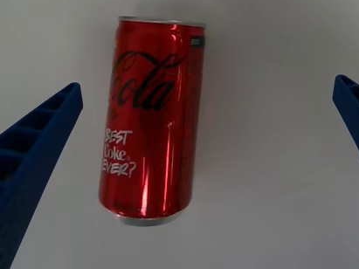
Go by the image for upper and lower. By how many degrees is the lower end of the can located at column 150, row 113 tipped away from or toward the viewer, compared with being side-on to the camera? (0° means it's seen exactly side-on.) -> away from the viewer by 14 deg
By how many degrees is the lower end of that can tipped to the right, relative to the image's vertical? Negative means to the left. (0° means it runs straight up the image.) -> -5
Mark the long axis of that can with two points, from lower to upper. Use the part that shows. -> column 141, row 225 and column 158, row 18
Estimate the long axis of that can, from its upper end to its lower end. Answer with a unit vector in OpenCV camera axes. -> (-0.07, 0.96, 0.27)
